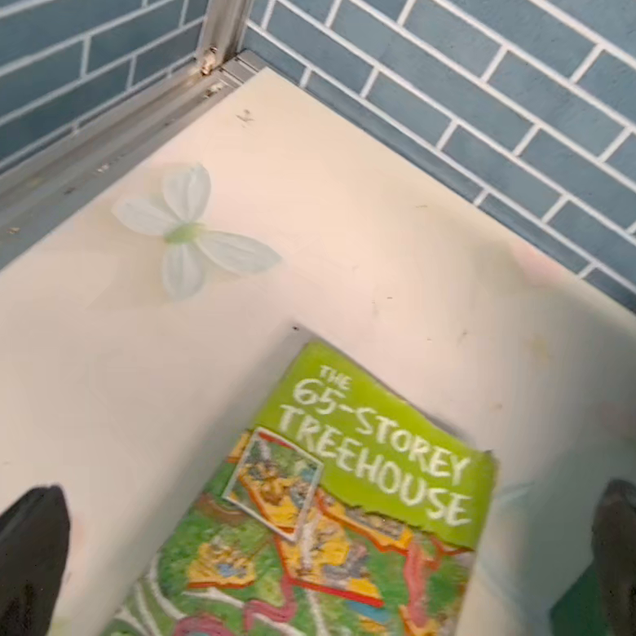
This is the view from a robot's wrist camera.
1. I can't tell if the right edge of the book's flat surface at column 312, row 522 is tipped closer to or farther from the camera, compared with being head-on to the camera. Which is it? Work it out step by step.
Normal (right, down, forward): x=0.38, y=-0.56, z=-0.74
Result: Farther from the camera
